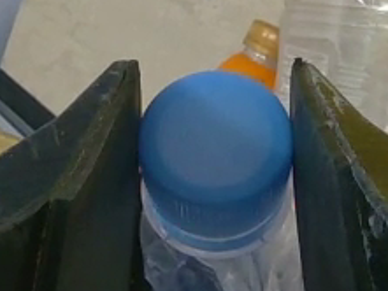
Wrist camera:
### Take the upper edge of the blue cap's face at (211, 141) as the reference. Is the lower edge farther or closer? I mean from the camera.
closer

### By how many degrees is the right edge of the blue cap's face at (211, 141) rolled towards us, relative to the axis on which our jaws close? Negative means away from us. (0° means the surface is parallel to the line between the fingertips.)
-4

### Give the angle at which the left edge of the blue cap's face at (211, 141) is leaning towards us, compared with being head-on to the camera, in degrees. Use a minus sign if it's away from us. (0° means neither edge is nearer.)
3

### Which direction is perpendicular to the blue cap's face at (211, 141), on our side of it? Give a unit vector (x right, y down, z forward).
x=0.02, y=-0.34, z=-0.94

